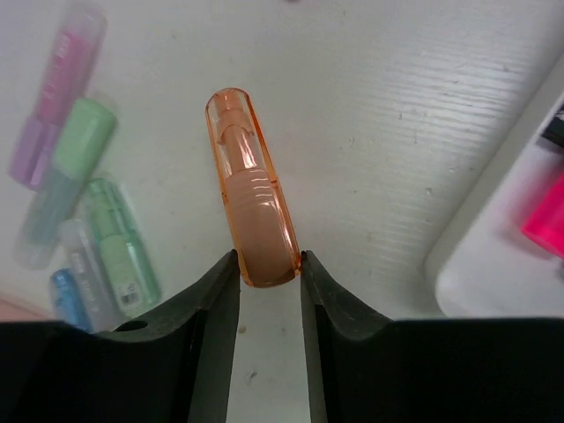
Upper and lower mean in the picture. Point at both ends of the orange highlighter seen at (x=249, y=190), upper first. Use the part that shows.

(x=223, y=89) and (x=274, y=286)

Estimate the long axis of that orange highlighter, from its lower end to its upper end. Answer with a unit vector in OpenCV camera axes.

[-0.26, -0.95, 0.17]

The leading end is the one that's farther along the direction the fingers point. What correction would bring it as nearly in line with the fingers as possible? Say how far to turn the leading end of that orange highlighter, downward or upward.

Turn it down by 30 degrees

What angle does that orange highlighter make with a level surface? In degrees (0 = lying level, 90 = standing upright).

9 degrees

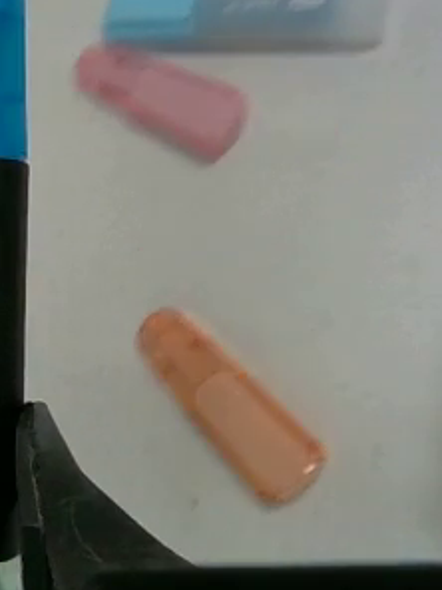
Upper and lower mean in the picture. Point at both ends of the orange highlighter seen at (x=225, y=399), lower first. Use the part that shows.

(x=304, y=490) and (x=151, y=314)

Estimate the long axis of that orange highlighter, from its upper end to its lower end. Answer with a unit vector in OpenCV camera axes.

[0.62, 0.66, -0.43]

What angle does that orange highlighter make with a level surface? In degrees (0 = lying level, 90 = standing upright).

2 degrees

